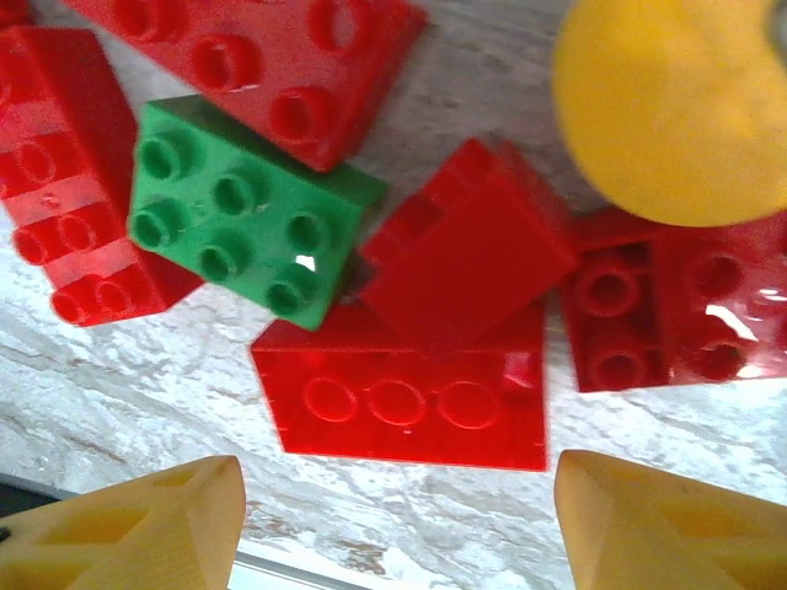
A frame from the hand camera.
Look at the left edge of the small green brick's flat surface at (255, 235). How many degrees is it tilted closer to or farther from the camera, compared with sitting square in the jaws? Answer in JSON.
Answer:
{"direction": "farther", "degrees": 15}
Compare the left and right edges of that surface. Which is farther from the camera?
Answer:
The left edge
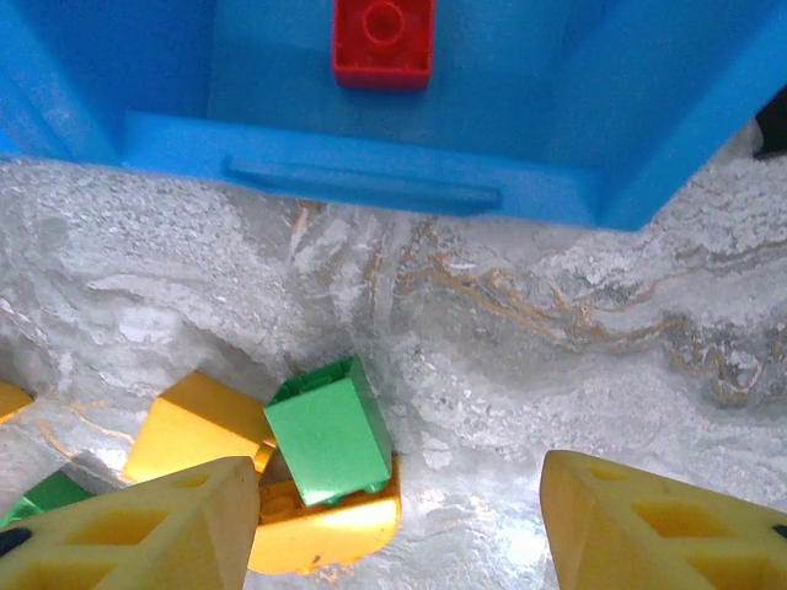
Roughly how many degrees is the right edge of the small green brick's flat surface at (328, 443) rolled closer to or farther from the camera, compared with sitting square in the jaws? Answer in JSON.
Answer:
{"direction": "none", "degrees": 0}
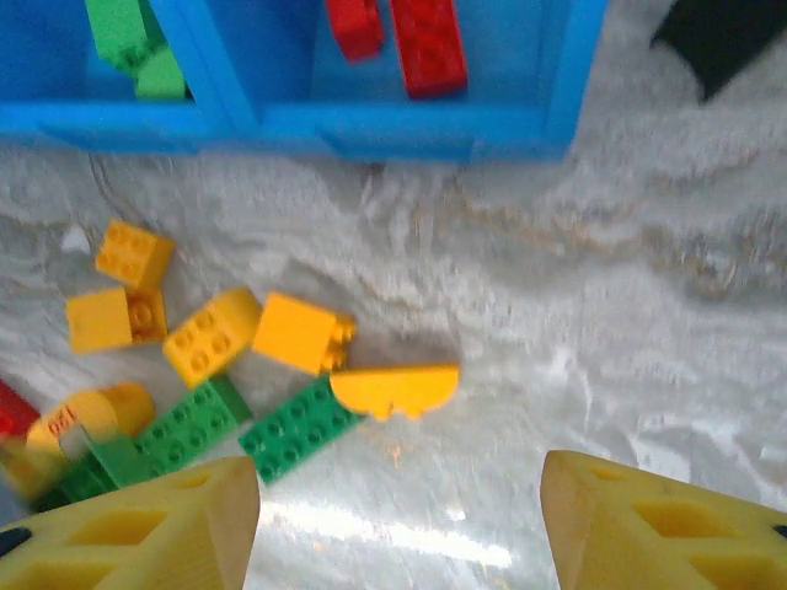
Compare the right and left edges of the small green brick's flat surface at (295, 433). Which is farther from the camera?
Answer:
The left edge
